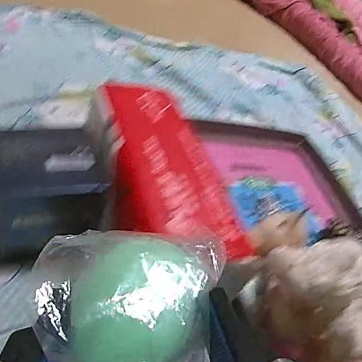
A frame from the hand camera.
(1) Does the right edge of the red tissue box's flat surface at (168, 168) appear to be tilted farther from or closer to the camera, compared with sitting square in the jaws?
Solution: farther from the camera
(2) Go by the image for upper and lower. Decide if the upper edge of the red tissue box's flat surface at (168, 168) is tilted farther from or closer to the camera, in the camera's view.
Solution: farther from the camera
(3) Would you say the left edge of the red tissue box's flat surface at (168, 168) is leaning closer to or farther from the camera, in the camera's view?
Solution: closer to the camera
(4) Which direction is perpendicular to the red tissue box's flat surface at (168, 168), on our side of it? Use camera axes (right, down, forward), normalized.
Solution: (0.34, -0.69, -0.64)
